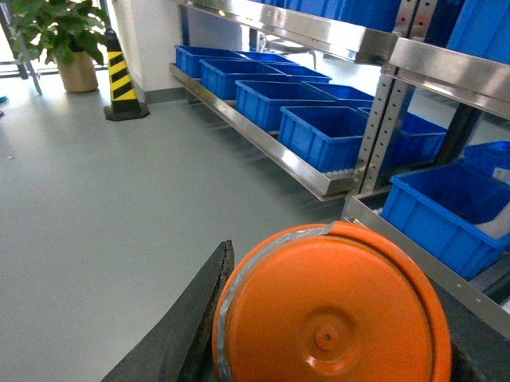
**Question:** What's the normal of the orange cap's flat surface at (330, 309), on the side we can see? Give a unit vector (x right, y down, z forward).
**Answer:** [-0.09, -0.08, -0.99]

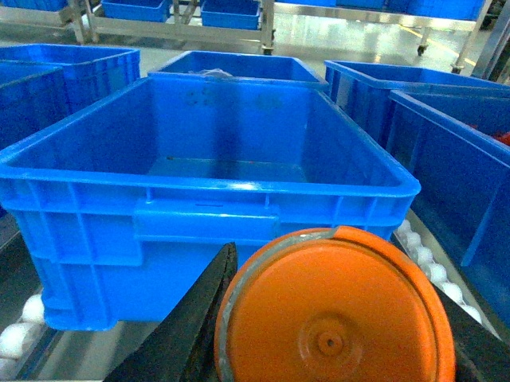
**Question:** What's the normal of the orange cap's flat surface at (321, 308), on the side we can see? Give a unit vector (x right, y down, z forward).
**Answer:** [-0.10, -0.18, -0.98]

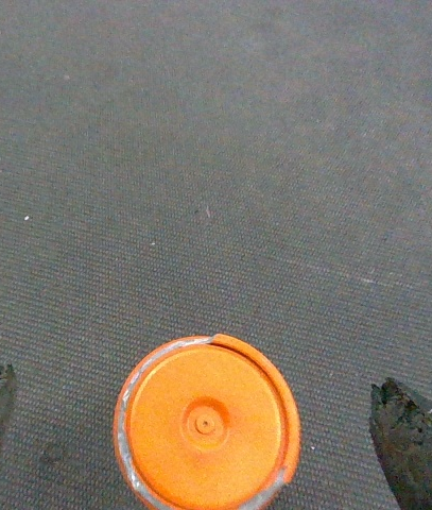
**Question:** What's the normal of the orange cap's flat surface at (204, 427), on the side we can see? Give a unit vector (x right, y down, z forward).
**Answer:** [0.18, -0.41, -0.90]

